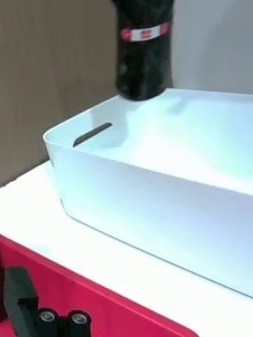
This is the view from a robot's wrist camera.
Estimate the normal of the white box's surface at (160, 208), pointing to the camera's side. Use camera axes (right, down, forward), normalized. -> [-0.62, 0.48, -0.63]
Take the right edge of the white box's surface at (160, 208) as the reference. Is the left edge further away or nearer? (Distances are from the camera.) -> further away
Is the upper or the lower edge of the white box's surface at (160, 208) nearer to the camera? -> the upper edge
